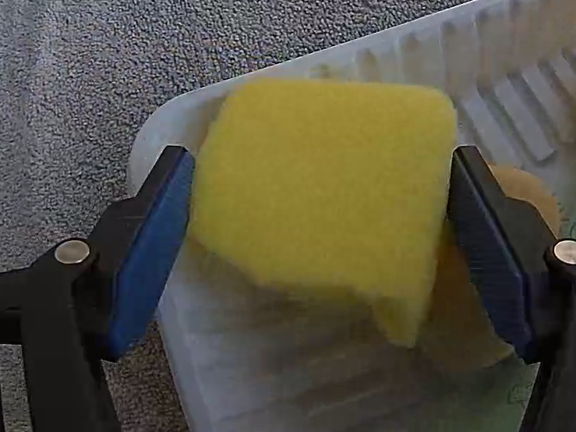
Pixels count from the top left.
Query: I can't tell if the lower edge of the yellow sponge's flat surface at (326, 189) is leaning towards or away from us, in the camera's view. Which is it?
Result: towards us
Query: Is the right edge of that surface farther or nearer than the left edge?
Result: nearer
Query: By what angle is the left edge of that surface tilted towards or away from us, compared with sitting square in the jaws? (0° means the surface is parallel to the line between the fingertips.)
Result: away from us by 9 deg
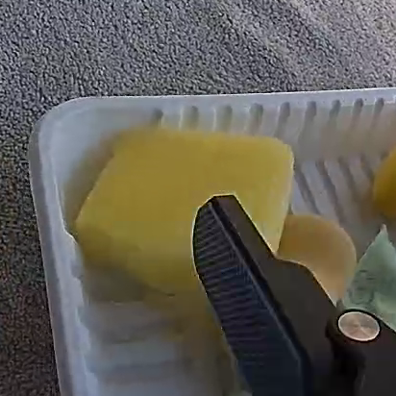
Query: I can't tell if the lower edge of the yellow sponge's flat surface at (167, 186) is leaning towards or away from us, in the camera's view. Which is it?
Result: towards us
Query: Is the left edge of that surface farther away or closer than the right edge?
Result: farther away
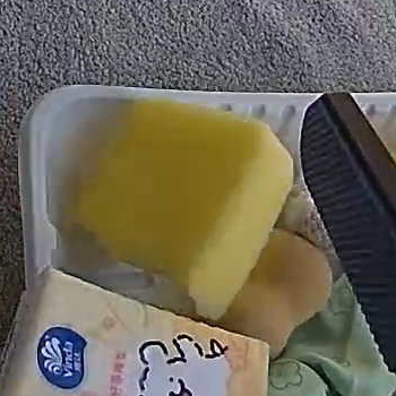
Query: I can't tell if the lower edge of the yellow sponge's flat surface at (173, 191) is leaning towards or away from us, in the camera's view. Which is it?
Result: towards us
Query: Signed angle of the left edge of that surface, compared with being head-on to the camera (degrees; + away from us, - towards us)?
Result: 5
